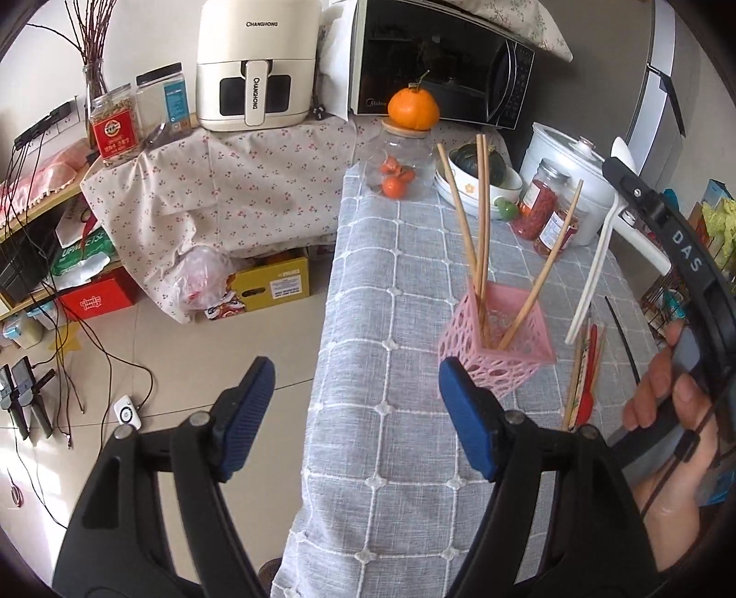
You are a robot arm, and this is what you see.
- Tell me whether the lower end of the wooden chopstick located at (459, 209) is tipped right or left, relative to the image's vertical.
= Right.
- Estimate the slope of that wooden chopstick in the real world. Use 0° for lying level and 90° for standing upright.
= 49 degrees.
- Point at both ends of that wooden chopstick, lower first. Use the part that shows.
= (475, 275) and (439, 143)
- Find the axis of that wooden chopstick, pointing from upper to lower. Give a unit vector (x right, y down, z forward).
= (0.30, 0.90, 0.31)
